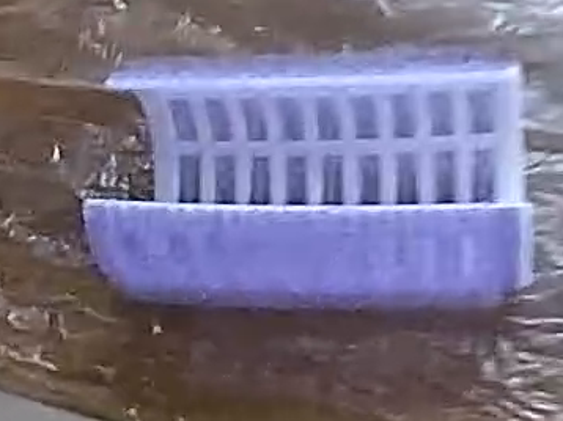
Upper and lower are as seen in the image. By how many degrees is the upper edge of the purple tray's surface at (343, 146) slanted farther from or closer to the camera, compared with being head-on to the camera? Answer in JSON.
{"direction": "farther", "degrees": 5}
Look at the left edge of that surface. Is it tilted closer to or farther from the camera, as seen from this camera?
farther
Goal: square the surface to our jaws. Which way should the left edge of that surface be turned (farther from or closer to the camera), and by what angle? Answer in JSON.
{"turn": "closer", "degrees": 14}
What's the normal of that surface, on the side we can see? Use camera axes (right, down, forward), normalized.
(-0.25, -0.02, -0.97)
